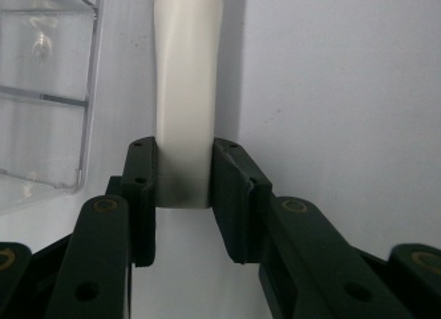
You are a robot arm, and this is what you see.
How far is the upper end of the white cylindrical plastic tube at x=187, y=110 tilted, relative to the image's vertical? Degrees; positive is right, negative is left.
2
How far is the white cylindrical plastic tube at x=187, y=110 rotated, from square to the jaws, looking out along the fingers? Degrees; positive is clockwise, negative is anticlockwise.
1
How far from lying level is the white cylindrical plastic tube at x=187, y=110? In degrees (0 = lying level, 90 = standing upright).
6 deg
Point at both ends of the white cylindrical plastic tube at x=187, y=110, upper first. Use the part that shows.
x=190, y=0 and x=184, y=208
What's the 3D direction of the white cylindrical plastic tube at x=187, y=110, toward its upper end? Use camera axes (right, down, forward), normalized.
[0.05, -0.98, -0.18]
